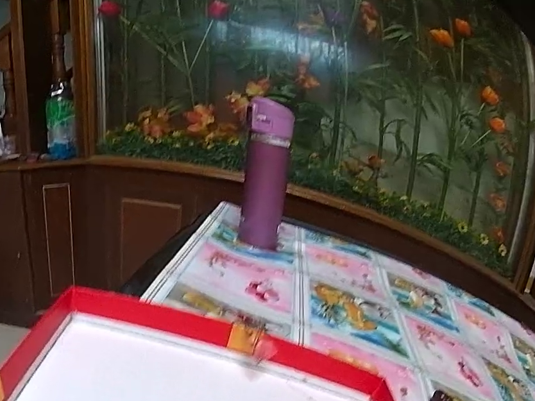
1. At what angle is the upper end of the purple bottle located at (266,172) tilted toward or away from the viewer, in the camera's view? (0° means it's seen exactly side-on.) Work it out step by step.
Ends: upper (269,98); lower (257,247)
Axis, lower to upper (right, down, forward): (0.16, -0.97, -0.20)
Result: Toward by 8 degrees
